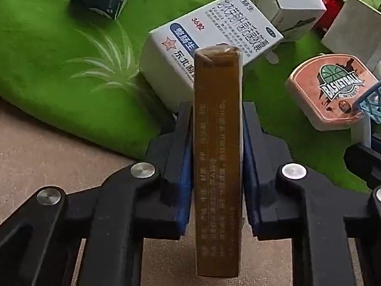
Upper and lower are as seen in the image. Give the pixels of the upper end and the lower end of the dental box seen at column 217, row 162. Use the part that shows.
column 216, row 44 and column 217, row 278
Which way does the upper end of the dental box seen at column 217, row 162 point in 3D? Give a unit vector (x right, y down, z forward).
[0.00, -0.99, -0.12]
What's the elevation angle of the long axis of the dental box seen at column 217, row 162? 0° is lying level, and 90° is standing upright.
21°
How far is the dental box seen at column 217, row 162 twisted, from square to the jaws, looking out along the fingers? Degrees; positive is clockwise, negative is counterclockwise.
-1
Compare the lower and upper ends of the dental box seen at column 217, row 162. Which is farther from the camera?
lower
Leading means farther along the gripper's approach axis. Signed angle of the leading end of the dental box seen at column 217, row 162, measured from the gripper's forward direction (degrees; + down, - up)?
-61
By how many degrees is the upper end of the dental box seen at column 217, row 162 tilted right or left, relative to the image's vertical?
0°
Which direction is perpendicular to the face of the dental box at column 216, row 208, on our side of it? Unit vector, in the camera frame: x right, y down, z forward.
[-0.08, 0.09, -0.99]
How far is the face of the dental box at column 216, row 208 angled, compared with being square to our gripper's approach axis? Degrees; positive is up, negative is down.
31
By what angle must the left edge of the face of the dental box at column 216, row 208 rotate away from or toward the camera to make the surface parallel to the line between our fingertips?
turn it 1° toward the camera
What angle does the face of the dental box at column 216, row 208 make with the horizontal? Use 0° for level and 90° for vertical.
29°
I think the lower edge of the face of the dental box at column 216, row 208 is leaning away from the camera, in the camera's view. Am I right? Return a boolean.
true
